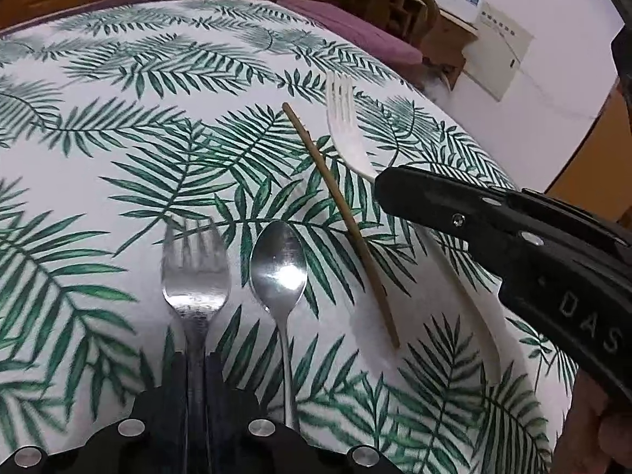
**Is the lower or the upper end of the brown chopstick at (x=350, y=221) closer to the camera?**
Lower

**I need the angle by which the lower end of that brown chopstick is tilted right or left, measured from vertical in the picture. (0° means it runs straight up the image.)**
25 deg right

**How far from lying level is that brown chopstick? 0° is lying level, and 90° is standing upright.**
2 deg

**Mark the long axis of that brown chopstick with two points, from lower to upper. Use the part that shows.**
(x=398, y=348) and (x=284, y=102)

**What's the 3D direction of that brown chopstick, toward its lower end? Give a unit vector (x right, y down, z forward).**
(0.32, 0.82, -0.47)

